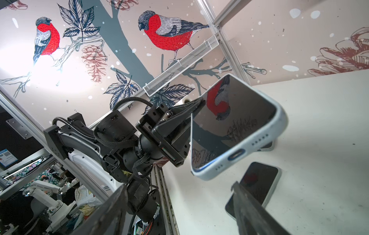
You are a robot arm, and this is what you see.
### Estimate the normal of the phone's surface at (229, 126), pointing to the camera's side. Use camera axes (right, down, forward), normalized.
[-0.70, -0.67, -0.25]

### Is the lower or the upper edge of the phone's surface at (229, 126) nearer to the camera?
Lower.

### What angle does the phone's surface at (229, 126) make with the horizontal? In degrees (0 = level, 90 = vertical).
10 degrees.

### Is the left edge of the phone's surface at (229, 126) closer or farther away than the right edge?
Farther away.

